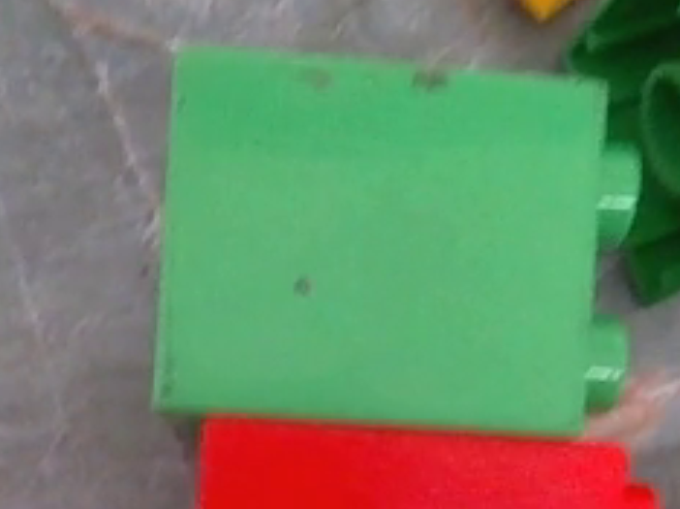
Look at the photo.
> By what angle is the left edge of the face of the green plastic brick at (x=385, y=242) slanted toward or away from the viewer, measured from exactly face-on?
7 degrees toward
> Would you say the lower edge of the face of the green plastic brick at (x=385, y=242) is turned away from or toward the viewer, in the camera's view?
toward
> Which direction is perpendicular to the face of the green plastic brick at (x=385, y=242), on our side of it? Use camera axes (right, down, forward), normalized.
x=0.09, y=-0.22, z=-0.97
